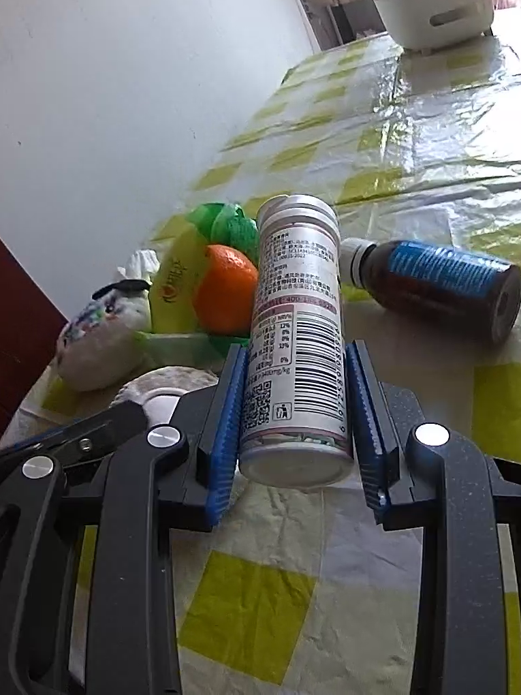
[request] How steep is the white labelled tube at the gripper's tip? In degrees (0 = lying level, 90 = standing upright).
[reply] 4 degrees
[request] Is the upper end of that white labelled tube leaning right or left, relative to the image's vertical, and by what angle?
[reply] 2 degrees right
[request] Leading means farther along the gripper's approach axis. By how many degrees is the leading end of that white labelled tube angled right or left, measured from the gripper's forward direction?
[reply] 2 degrees right
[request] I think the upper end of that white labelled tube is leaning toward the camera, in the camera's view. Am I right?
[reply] No
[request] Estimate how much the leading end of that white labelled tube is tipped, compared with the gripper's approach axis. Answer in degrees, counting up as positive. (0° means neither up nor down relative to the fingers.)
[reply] 26
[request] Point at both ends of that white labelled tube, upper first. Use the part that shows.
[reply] (300, 194) and (292, 488)
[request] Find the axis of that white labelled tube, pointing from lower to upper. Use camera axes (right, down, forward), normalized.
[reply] [0.08, -0.81, 0.59]
